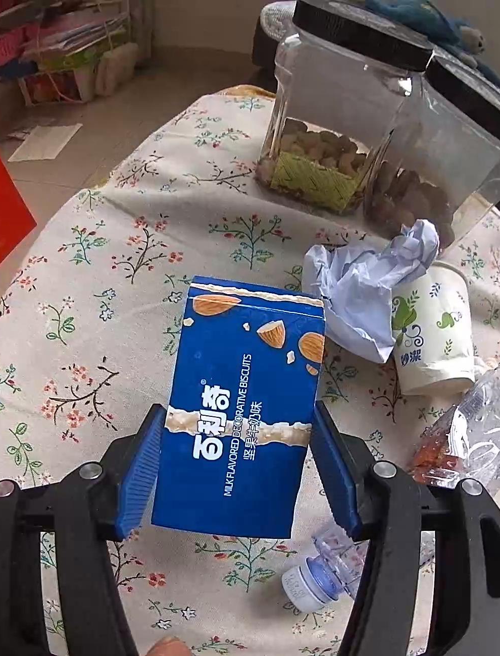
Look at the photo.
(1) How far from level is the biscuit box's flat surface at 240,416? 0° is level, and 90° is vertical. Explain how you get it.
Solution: Normal (right, down, forward): (0.08, -0.22, -0.97)
Up: (0.13, -0.37, -0.92)
Result: 9 degrees
